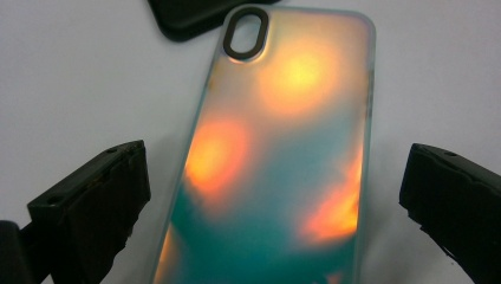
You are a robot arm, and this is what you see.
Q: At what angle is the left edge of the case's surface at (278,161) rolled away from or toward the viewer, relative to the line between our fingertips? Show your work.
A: Normal (right, down, forward): [-0.08, -0.31, -0.95]
Line between the fingertips: [1.00, 0.00, 0.00]
Result: away from the viewer by 5°
